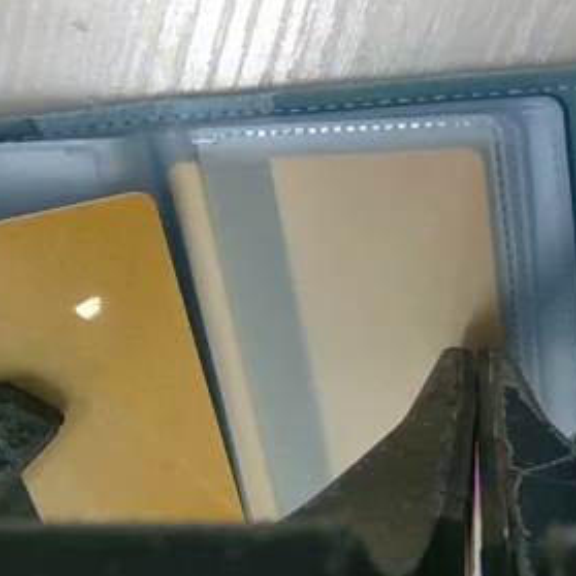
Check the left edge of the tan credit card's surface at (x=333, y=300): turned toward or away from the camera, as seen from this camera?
Away from the camera.
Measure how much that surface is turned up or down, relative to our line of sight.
Down by 25°.
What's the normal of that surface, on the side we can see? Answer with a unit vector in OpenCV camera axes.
[-0.31, 0.40, -0.87]
